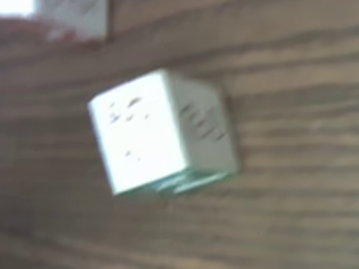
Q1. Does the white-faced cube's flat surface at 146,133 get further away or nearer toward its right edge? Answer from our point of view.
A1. nearer

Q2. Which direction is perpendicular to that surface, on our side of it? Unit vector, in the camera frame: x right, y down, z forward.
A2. x=-0.65, y=-0.06, z=-0.76

